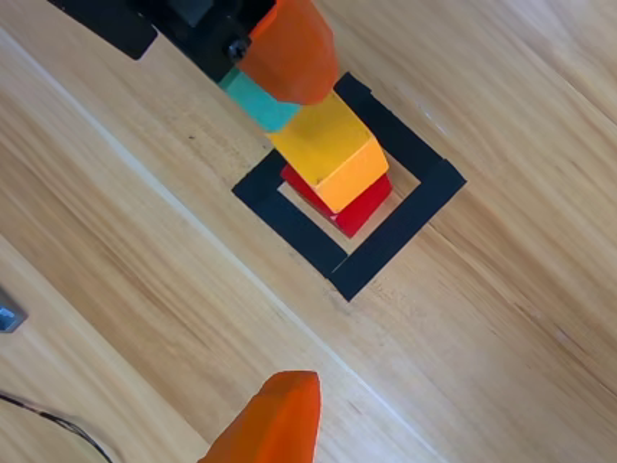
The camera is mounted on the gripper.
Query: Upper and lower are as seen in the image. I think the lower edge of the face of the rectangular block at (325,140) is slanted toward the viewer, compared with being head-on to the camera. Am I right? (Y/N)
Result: Y
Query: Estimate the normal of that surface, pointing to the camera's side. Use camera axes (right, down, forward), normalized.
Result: [-0.25, -0.27, -0.93]
